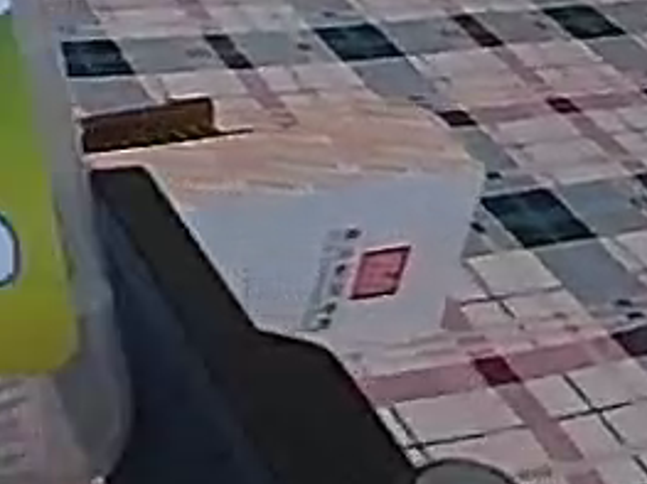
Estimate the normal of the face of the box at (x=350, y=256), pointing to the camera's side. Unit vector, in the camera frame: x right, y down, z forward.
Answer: (0.49, 0.50, -0.71)
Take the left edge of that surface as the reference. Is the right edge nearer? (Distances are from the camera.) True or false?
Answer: False
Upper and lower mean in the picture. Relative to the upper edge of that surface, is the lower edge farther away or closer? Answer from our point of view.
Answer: Farther away
